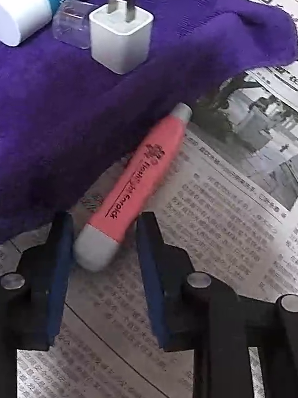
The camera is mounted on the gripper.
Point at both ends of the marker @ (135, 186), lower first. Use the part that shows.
(81, 266) and (185, 104)
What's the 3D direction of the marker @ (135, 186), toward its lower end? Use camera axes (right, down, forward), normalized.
(-0.49, 0.80, -0.35)
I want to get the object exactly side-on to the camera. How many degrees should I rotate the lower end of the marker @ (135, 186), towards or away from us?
turn it 23° away from us
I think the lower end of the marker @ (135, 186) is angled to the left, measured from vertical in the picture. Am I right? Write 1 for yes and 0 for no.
1
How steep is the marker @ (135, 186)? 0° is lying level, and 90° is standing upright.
2°
